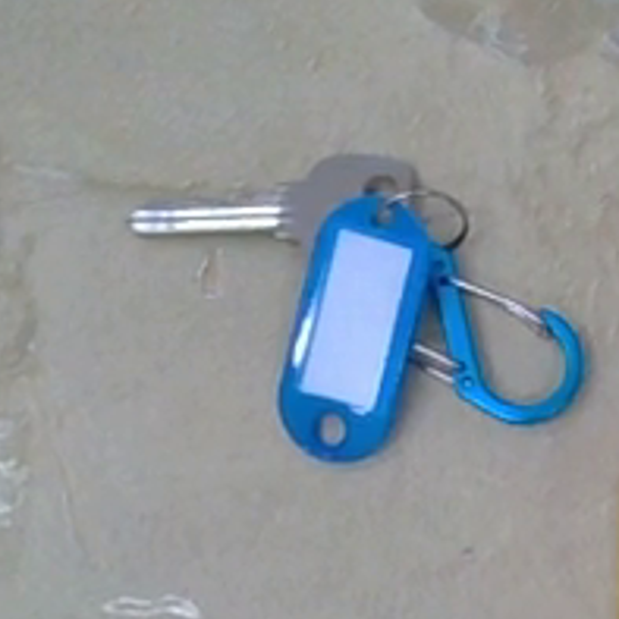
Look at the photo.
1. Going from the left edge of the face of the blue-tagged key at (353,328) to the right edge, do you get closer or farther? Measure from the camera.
Closer.
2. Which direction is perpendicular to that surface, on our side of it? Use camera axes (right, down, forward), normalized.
x=-0.36, y=-0.09, z=-0.93
